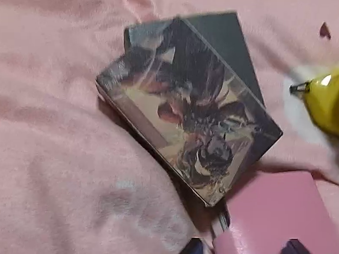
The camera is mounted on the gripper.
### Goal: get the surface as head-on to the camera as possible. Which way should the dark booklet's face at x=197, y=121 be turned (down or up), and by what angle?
Turn it down by 8 deg.

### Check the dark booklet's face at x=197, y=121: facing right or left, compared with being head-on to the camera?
Right.

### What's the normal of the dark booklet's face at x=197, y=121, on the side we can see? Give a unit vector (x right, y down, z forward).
x=0.13, y=-0.12, z=-0.98

